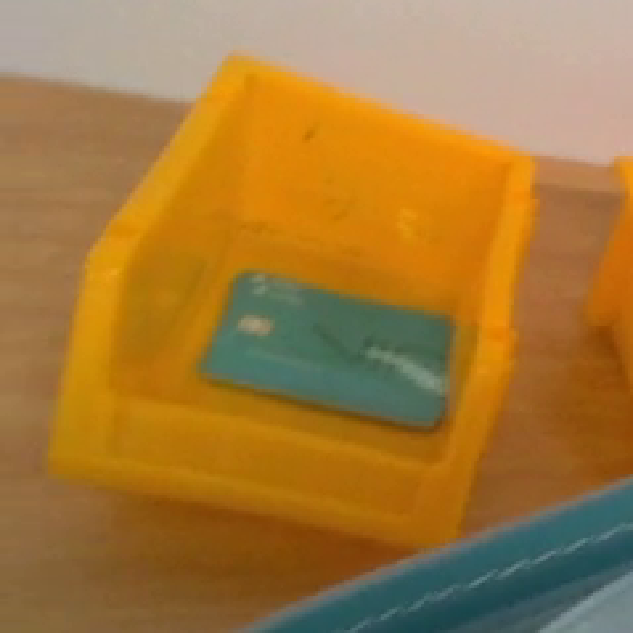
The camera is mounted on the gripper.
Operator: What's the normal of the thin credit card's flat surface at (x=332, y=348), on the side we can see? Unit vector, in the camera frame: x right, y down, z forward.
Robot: x=0.12, y=-0.75, z=-0.65
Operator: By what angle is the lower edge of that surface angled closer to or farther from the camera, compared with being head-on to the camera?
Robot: Closer by 48 degrees.
